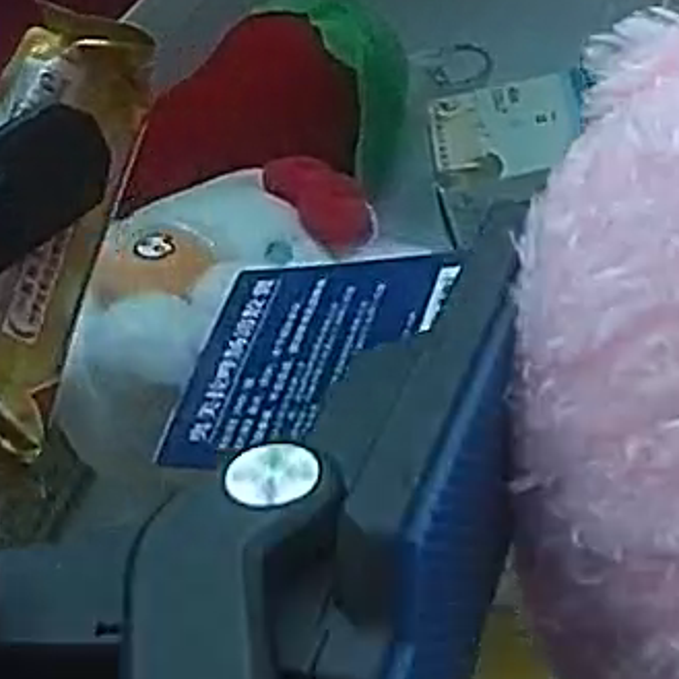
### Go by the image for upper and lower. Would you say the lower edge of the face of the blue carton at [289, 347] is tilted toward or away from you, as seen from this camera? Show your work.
Normal (right, down, forward): x=-0.53, y=-0.59, z=-0.60
Result: Toward me

